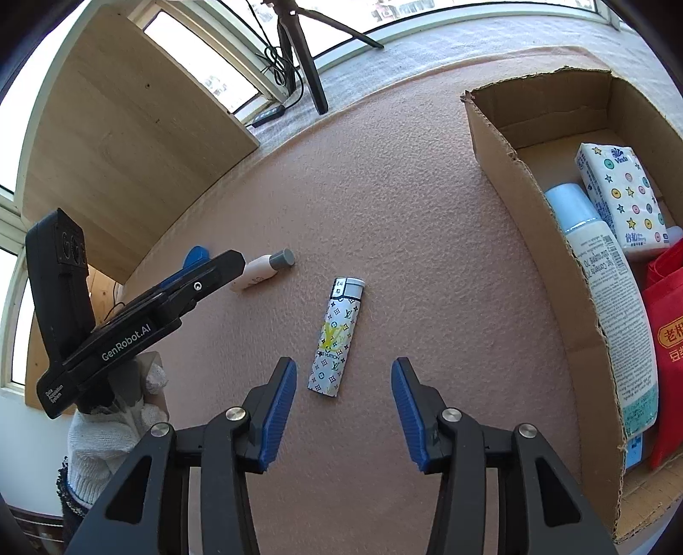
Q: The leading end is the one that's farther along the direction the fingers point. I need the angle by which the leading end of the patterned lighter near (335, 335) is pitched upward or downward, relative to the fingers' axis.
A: 65 degrees up.
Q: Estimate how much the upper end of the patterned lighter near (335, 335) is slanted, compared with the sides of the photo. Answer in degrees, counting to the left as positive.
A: -13
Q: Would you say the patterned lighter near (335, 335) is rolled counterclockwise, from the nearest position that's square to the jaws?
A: No.
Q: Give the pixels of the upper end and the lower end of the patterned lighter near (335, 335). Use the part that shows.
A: (349, 276) and (322, 394)
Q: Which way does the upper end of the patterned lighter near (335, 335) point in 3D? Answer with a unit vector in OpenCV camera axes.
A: (0.22, -0.95, 0.24)
